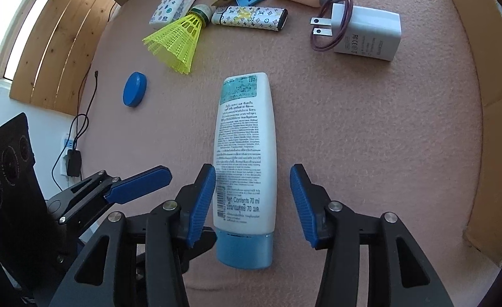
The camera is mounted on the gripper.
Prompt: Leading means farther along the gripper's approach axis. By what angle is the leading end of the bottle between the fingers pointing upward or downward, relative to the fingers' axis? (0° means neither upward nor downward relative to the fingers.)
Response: Upward by 59 degrees

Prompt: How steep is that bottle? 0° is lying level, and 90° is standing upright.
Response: 3 degrees

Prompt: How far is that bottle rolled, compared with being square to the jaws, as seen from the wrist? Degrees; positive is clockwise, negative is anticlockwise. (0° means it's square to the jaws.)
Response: -1

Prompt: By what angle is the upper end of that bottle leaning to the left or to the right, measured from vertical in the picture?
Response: 0 degrees

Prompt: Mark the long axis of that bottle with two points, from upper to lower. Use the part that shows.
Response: (x=244, y=72) and (x=245, y=269)

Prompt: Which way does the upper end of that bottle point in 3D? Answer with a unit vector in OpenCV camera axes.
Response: (-0.01, -1.00, 0.10)

